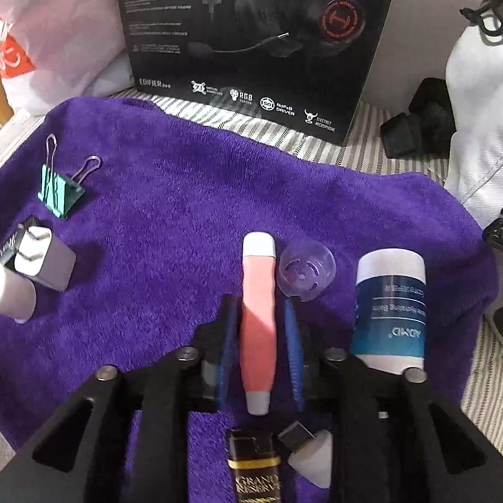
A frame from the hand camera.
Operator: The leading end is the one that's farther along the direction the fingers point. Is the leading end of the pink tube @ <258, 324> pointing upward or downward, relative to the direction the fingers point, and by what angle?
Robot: Up by 48 degrees.
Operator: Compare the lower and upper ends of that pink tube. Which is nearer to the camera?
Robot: Lower.
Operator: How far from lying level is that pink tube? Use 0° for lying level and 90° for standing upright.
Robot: 0 degrees.
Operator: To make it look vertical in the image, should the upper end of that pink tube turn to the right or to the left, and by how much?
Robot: Turn it left by 1 degree.
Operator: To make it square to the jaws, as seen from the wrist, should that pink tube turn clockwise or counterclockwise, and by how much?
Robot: Turn it CCW by 1 degree.
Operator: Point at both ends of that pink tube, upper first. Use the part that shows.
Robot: <259, 232> and <257, 414>
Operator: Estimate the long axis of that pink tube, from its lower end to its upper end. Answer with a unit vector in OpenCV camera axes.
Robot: (0.02, -0.92, 0.40)
